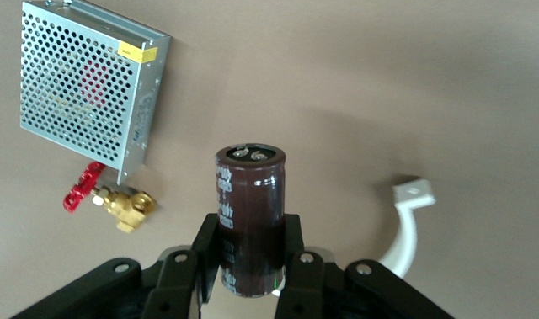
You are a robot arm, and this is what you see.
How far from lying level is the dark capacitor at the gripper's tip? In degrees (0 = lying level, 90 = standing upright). 8°.
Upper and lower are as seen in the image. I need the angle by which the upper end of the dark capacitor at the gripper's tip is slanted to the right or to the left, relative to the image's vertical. 0°.
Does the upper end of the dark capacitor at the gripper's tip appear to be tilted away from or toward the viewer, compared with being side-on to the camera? Toward.
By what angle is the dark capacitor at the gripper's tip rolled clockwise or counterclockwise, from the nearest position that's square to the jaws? CW by 2°.
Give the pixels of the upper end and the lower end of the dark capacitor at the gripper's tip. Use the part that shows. (251, 143) and (251, 297)
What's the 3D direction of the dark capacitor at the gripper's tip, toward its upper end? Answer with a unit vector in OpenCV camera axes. (0.01, -0.94, -0.34)
